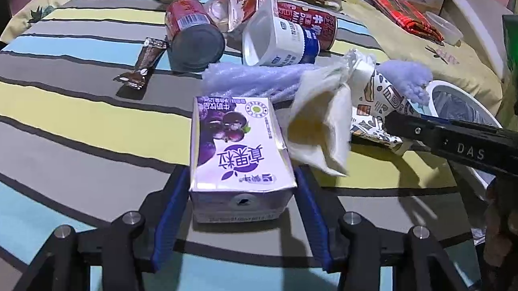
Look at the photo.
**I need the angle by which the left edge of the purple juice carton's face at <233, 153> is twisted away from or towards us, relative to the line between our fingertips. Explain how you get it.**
Normal (right, down, forward): x=0.14, y=-0.59, z=-0.79
Line between the fingertips: x=1.00, y=0.00, z=0.09
Result: Towards by 4 degrees.

